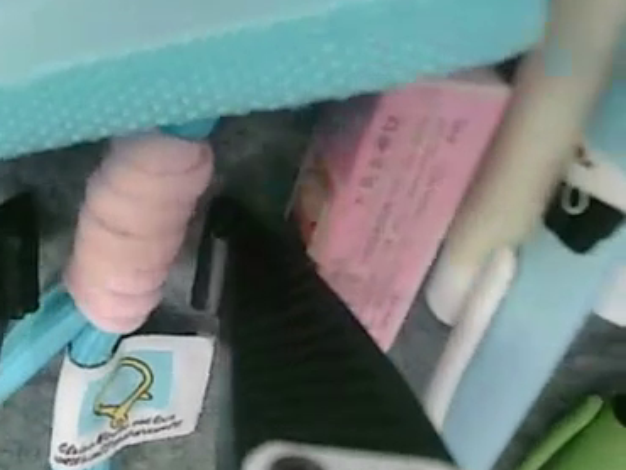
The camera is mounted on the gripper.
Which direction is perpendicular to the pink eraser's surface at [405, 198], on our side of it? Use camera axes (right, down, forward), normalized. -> x=0.20, y=0.63, z=-0.75
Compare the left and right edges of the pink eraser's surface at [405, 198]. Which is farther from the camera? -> The right edge
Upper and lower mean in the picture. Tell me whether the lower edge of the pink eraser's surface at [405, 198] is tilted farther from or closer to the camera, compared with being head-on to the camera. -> Farther from the camera
